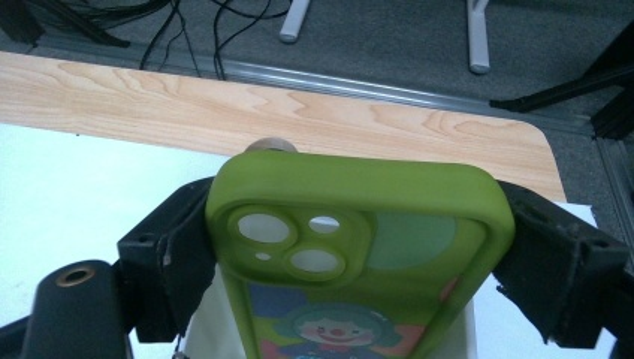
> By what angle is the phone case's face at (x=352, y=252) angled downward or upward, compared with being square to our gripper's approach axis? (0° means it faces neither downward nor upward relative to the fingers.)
downward by 20 degrees
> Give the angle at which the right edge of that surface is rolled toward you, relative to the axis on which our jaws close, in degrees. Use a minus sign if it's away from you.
3
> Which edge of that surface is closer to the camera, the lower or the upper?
the upper edge
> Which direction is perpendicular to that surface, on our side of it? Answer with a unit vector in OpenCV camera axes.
[-0.05, 0.62, -0.78]
